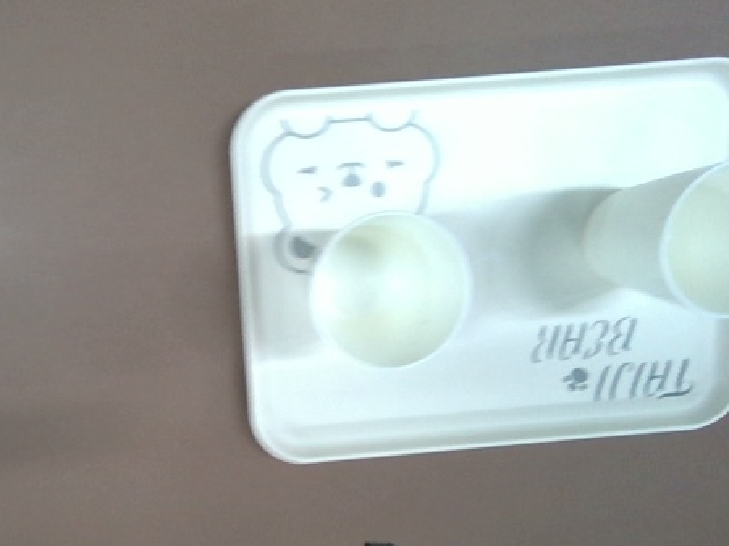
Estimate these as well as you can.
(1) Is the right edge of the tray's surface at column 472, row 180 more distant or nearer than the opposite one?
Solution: more distant
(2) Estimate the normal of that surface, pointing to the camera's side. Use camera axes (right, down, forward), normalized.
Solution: x=0.25, y=0.08, z=-0.97
